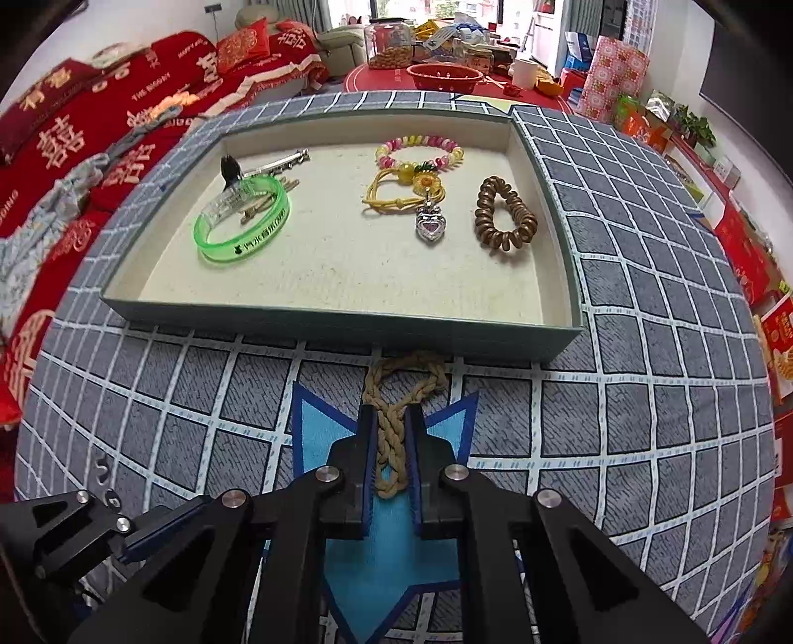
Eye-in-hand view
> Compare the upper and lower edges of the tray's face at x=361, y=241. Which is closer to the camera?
the lower edge
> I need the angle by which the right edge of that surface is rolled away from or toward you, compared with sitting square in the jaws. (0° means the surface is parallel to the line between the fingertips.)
4° toward me
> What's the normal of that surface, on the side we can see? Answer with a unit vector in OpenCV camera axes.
x=-0.04, y=-0.48, z=-0.88
